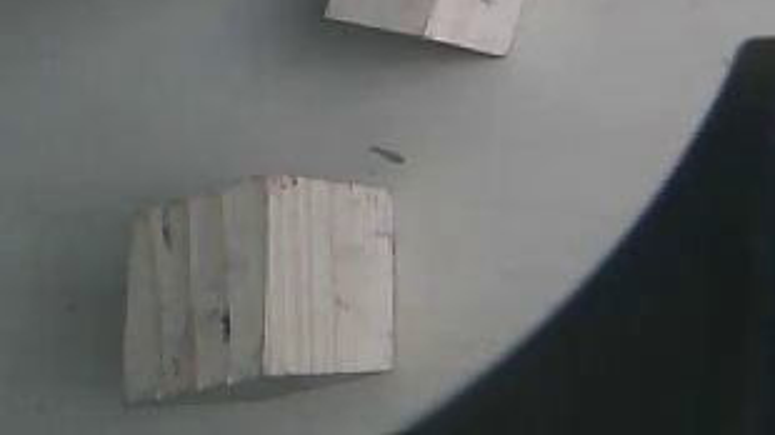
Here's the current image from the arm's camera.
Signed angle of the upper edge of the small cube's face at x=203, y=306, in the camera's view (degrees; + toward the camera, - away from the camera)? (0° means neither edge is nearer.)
-4
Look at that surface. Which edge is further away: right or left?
left
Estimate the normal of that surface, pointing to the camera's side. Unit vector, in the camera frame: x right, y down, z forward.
[-0.65, -0.07, -0.76]
